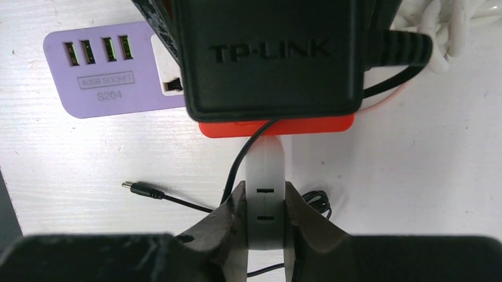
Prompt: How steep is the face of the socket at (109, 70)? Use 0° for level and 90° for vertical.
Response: 3 degrees

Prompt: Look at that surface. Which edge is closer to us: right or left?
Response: right

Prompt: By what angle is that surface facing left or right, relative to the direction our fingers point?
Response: left by 3 degrees

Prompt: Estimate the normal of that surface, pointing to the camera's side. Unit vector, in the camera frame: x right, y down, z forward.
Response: (-0.12, 0.29, -0.95)

